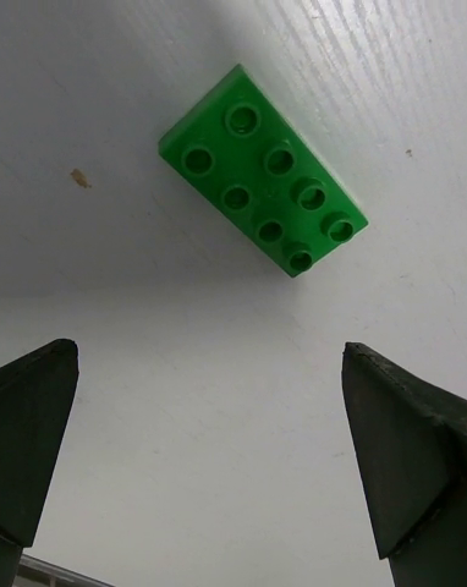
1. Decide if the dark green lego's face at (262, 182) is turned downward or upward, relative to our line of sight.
Downward
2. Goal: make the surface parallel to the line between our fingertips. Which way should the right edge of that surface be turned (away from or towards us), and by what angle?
Turn it 7° towards us
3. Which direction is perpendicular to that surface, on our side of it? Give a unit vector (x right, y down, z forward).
(0.13, 0.64, -0.76)
